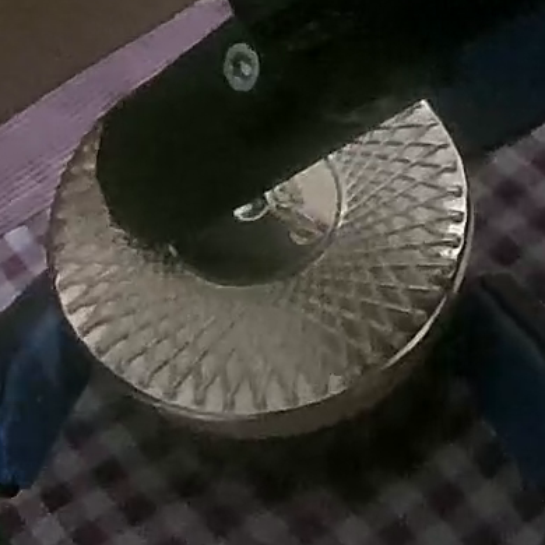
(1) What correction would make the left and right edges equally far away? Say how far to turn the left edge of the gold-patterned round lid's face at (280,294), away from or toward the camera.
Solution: Turn it 7° toward the camera.
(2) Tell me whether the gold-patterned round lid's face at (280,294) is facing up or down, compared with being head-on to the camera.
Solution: Up.
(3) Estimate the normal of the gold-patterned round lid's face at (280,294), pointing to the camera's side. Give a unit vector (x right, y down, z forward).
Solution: x=-0.13, y=-0.34, z=-0.93
